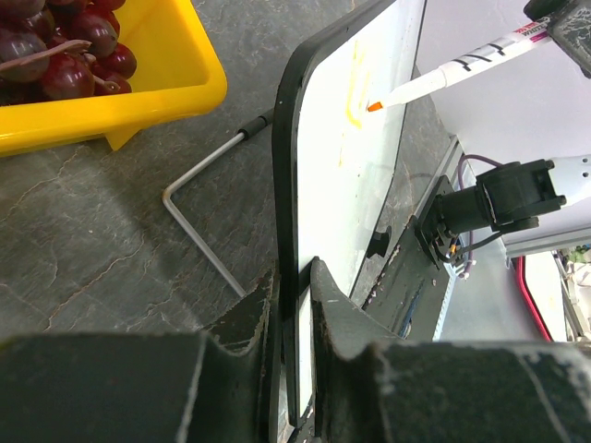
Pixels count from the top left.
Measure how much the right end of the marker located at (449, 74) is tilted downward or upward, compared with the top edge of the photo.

up by 24°

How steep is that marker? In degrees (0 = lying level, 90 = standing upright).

68°

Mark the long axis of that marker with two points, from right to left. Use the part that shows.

(552, 28) and (368, 110)

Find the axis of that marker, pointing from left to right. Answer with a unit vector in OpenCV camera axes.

x=0.89, y=-0.34, z=-0.30

